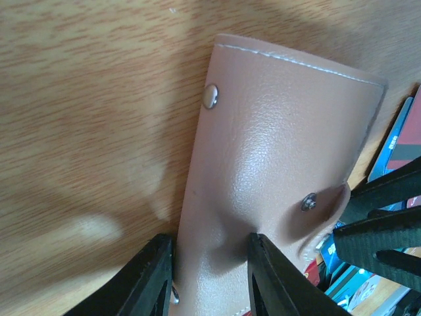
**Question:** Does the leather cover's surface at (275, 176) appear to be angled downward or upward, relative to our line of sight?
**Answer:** downward

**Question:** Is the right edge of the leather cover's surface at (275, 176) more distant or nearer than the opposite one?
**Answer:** more distant

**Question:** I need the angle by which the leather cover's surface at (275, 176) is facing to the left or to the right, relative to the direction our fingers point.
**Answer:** to the right by 30°

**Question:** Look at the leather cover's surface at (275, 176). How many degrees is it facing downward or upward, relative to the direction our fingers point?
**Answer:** downward by 1°

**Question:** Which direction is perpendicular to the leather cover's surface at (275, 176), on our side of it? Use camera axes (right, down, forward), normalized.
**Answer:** [0.50, 0.41, -0.77]

